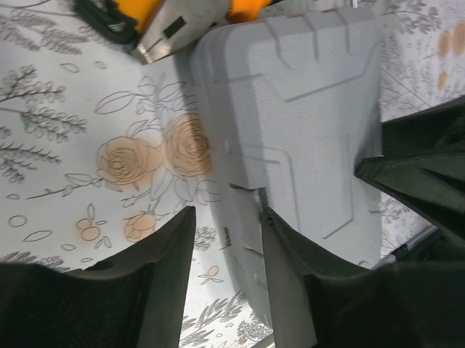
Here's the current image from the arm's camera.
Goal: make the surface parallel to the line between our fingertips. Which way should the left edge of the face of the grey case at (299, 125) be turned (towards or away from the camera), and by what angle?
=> Turn it 33 degrees away from the camera
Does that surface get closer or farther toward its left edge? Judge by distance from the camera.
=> Closer
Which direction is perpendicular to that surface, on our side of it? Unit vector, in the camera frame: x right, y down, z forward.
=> [0.54, 0.20, -0.82]
